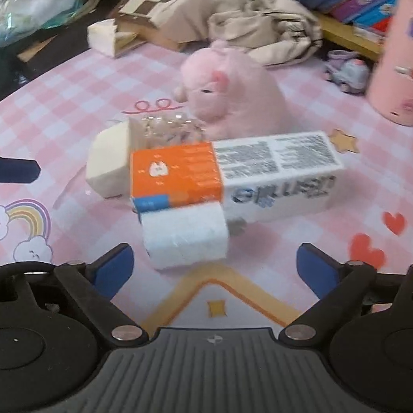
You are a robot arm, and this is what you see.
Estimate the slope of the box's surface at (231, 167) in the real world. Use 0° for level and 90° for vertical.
2°.
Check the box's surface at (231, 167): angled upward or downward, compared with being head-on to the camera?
Upward.
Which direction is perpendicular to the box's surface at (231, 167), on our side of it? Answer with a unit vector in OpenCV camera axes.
x=0.01, y=-0.52, z=-0.86
